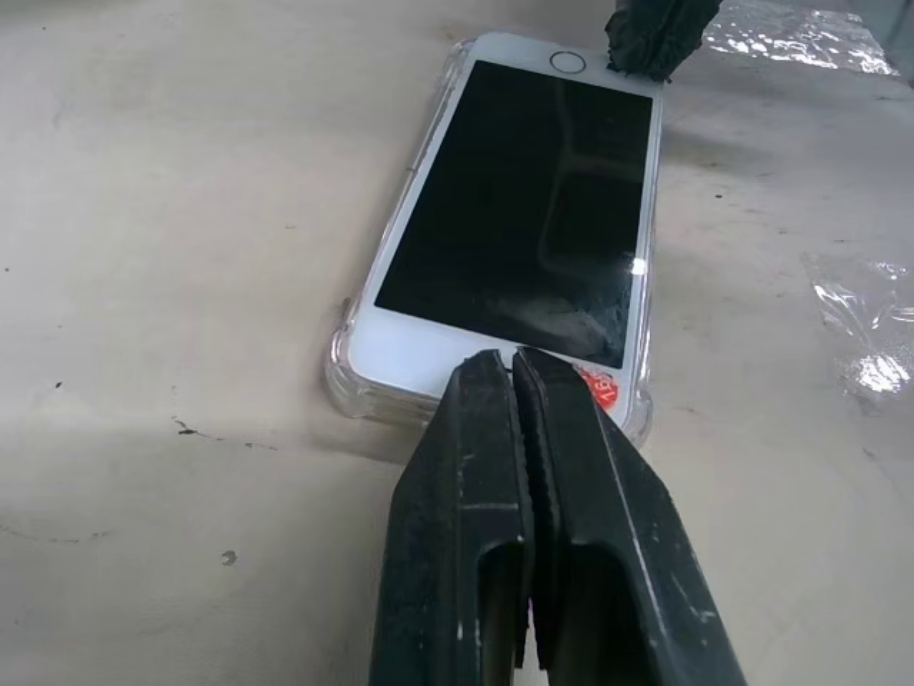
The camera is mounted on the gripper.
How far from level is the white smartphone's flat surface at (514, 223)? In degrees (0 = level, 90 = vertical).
2°.
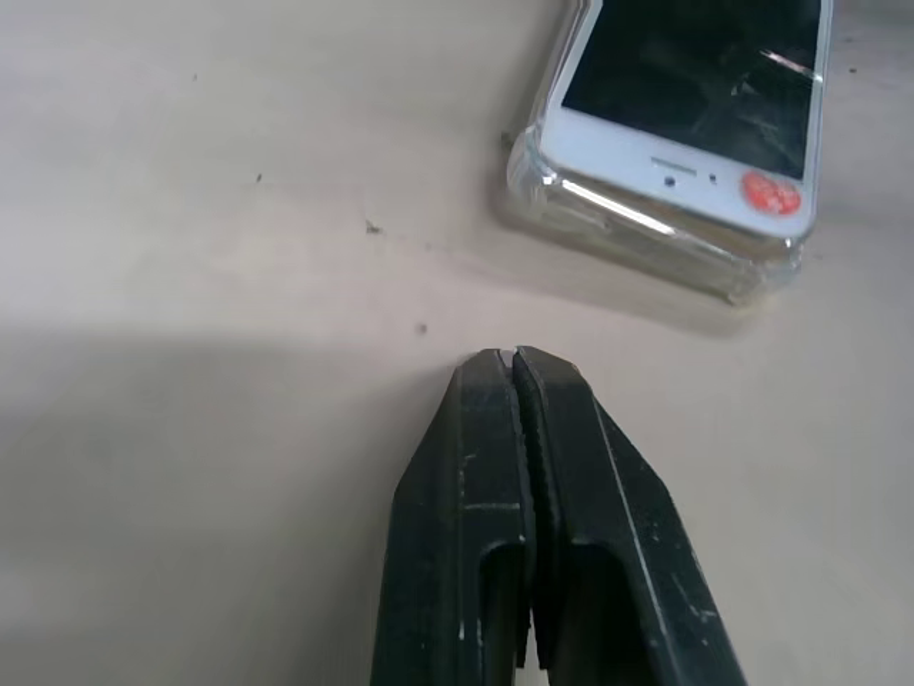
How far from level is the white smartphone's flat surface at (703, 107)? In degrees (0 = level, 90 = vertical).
2°.
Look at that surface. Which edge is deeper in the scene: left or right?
Right.
